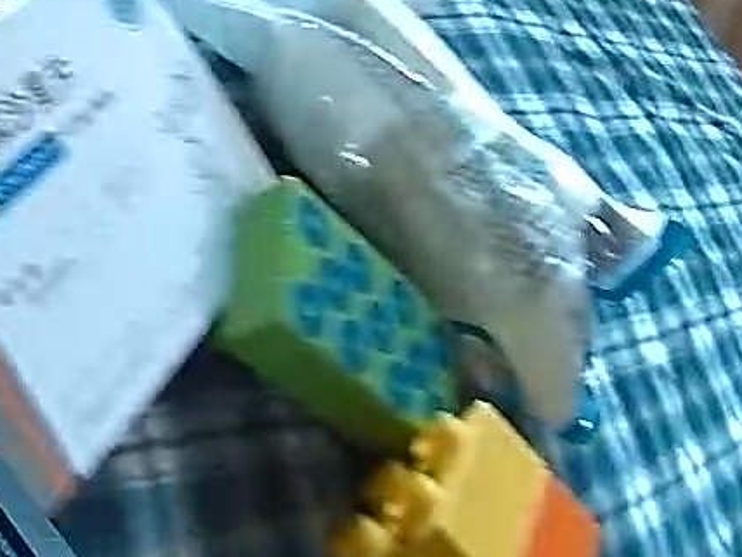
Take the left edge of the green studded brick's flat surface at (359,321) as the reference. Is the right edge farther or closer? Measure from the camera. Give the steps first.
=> Normal (right, down, forward): [0.82, -0.31, -0.48]
Result: farther
